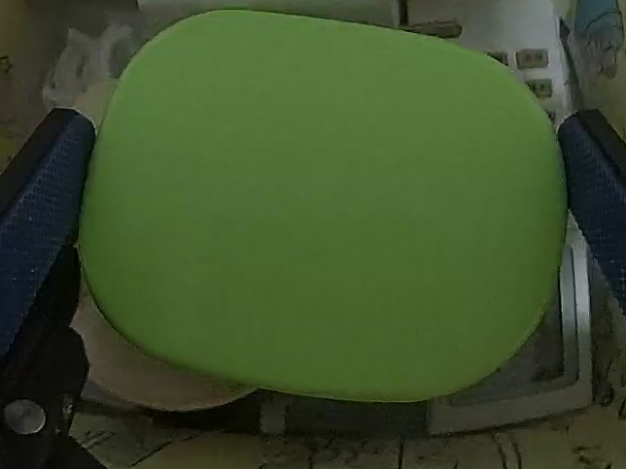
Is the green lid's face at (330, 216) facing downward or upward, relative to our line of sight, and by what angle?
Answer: 4° up
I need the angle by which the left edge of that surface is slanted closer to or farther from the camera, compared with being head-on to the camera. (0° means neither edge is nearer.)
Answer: 2° closer
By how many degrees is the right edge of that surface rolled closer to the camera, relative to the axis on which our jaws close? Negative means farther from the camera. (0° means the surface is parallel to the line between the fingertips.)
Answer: -1
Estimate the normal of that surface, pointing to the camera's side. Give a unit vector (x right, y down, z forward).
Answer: x=0.01, y=-0.04, z=-1.00
